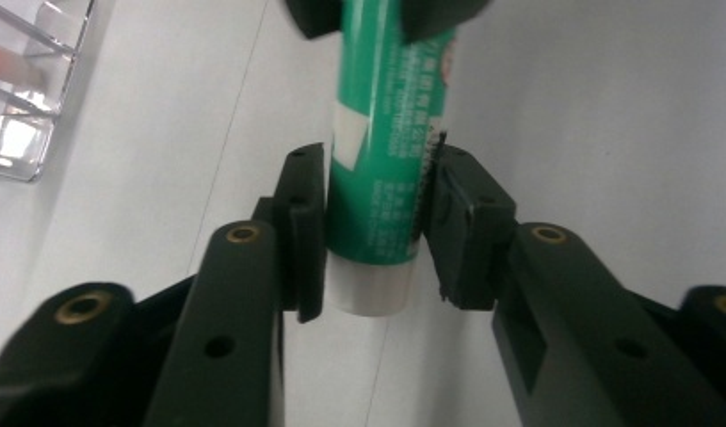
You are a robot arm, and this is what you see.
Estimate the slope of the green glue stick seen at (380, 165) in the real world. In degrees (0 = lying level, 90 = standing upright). 26°
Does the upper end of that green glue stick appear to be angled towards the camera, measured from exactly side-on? Yes
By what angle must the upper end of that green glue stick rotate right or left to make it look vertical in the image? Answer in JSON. {"turn": "left", "degrees": 8}
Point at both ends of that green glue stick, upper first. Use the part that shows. (402, 1) and (360, 313)
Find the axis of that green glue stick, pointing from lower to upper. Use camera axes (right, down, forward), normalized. x=0.12, y=-0.94, z=-0.31
